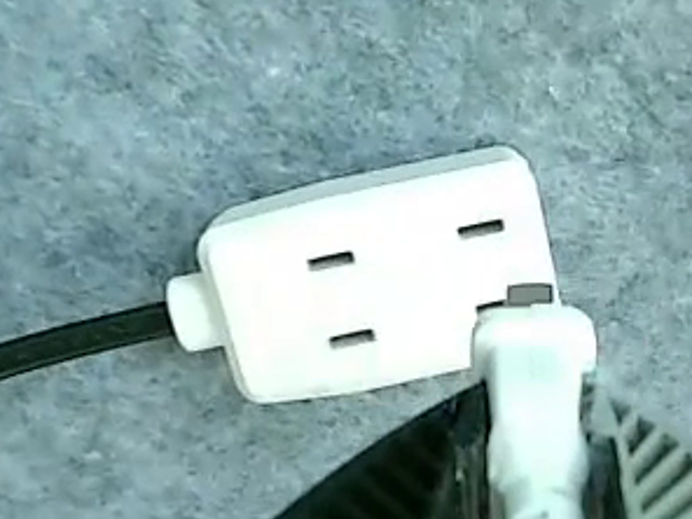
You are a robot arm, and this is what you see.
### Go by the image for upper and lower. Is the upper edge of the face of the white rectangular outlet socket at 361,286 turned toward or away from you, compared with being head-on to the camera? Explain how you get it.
Normal (right, down, forward): [-0.06, 0.26, -0.96]
Result: toward

